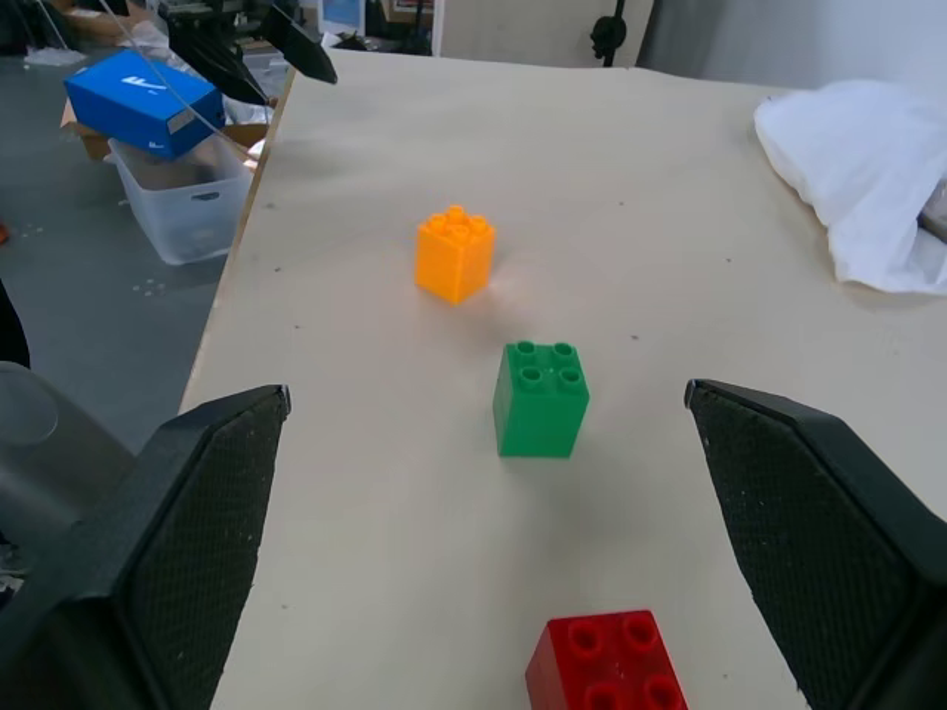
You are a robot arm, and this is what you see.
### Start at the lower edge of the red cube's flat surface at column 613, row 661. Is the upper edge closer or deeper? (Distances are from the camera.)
Deeper.

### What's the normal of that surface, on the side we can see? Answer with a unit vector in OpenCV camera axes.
[0.01, -0.80, -0.60]

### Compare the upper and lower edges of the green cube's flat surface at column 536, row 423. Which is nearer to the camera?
Upper.

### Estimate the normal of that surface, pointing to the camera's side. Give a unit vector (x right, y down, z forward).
[0.03, 0.62, -0.78]

